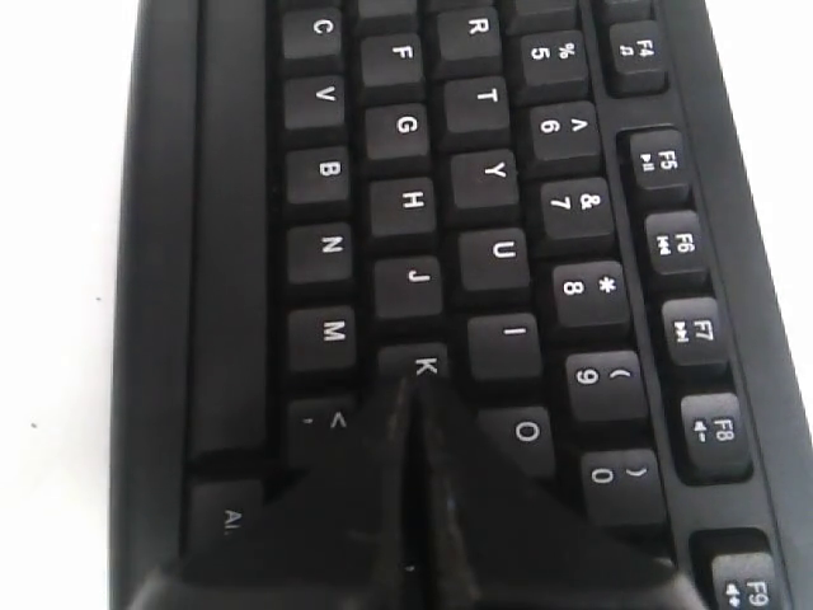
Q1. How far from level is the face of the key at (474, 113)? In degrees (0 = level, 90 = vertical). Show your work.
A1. Normal (right, down, forward): x=-0.07, y=-0.20, z=-0.98
Up: x=-0.07, y=-0.24, z=-0.97
Result: 3 deg

